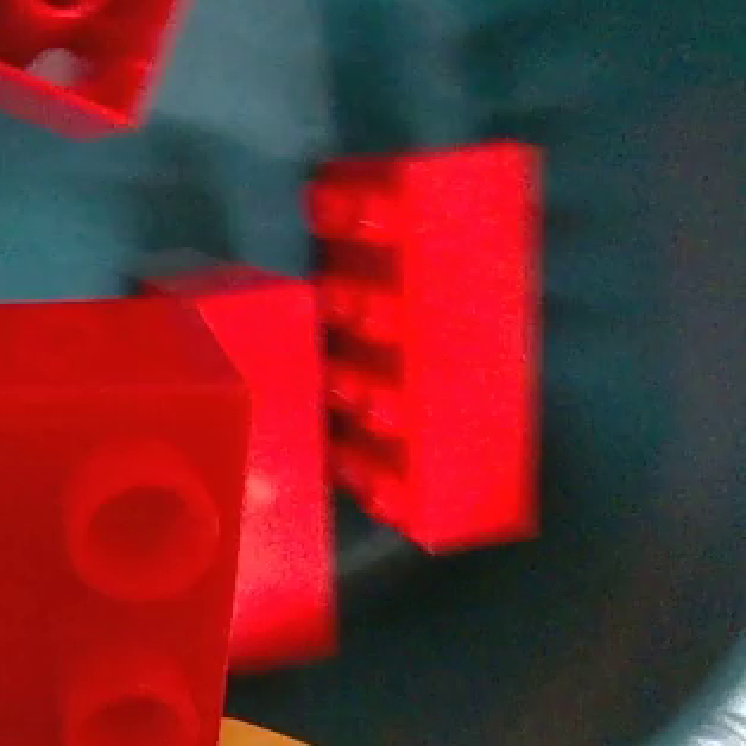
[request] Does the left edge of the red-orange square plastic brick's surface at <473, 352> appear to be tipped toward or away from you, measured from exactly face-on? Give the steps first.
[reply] Normal (right, down, forward): (0.46, 0.18, -0.87)
Result: Toward me.
